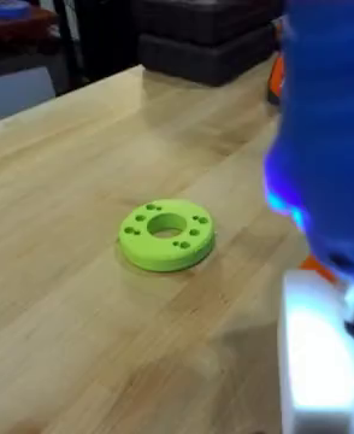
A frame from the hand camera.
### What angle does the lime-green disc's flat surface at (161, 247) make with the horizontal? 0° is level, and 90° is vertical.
1°

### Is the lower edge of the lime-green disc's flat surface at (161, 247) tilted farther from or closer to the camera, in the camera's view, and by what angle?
48° closer

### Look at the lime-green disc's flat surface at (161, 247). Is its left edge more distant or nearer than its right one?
More distant

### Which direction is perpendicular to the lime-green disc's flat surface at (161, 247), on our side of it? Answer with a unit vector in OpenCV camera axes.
[-0.08, -0.78, -0.62]

